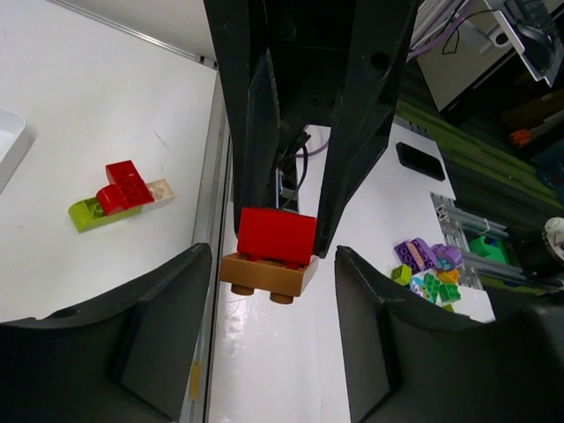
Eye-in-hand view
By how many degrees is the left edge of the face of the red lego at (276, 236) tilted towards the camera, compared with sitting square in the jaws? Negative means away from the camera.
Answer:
-9
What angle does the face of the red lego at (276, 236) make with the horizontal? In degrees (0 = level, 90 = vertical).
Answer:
48°.
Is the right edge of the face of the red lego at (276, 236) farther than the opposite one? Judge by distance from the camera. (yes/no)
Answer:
No.
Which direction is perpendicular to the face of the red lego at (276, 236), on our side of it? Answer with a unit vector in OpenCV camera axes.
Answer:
(-0.16, -0.04, -0.99)
